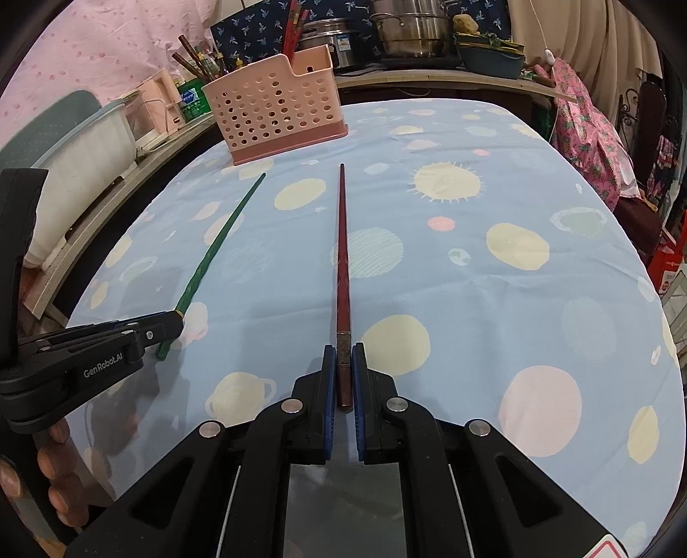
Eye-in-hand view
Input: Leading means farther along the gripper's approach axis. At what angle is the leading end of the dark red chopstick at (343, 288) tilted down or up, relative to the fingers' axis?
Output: up by 34 degrees
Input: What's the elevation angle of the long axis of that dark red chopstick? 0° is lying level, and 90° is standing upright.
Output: 3 degrees
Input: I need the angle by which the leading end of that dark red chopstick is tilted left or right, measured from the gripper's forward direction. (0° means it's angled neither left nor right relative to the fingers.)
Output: left by 1 degree
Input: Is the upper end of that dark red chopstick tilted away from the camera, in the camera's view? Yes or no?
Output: yes
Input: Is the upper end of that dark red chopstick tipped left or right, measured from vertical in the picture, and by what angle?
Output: left by 1 degree
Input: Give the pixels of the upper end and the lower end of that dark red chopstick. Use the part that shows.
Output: (341, 163) and (345, 412)
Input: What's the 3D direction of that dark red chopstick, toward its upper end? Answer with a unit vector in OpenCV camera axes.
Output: (-0.01, -0.72, 0.69)
